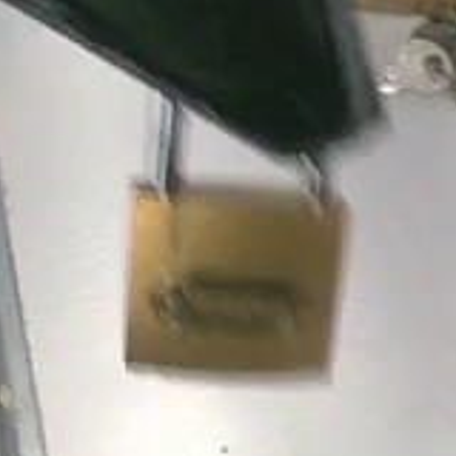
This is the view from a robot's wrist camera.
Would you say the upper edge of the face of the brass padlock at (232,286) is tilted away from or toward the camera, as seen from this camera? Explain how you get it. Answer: Normal (right, down, forward): x=0.09, y=0.28, z=-0.96
Result: Toward
